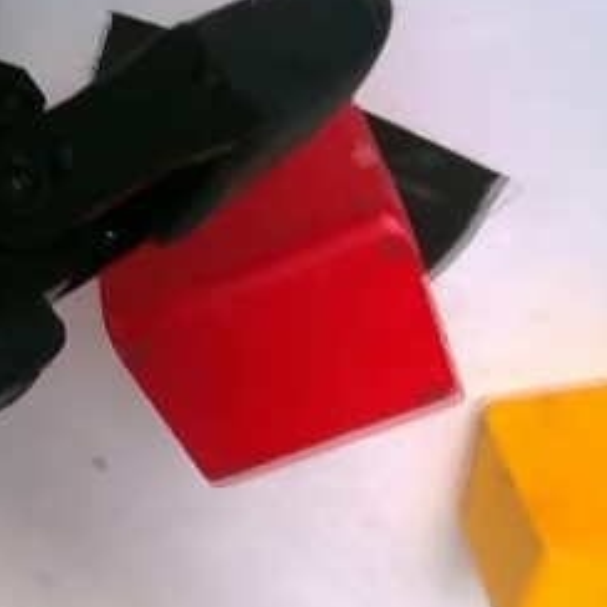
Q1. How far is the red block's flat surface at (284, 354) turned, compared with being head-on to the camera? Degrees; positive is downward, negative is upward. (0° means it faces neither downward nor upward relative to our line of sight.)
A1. 45

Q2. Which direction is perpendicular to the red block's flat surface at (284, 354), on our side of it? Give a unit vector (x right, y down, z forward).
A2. [0.19, 0.65, -0.73]

